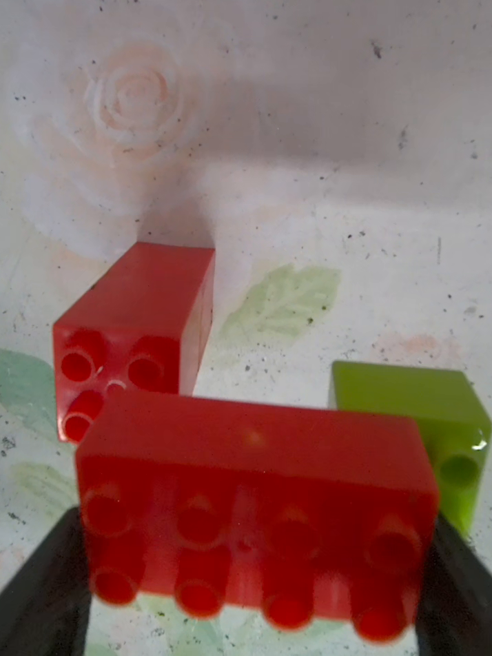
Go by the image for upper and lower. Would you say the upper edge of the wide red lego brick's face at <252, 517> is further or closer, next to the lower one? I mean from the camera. closer
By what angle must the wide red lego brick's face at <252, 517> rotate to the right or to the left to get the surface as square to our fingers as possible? turn it right by 5°
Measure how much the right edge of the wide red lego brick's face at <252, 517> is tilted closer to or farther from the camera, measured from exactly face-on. closer by 6°
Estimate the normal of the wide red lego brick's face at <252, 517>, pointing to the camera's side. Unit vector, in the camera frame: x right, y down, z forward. [-0.10, 0.30, -0.95]
